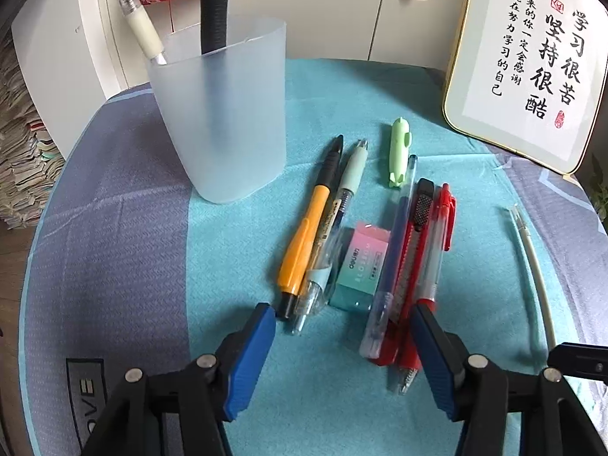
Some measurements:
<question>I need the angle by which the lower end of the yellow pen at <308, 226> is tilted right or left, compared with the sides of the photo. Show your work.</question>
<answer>Ends: lower <277, 318>; upper <343, 135>
Result: left by 20 degrees</answer>
